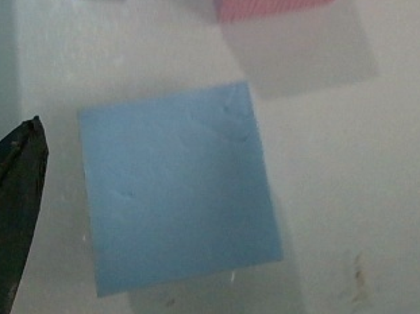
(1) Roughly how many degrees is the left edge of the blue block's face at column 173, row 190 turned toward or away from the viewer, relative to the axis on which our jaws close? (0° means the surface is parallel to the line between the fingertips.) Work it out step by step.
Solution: Normal (right, down, forward): x=0.04, y=-0.17, z=-0.98
Line between the fingertips: x=1.00, y=0.02, z=0.04
Result: 0°.
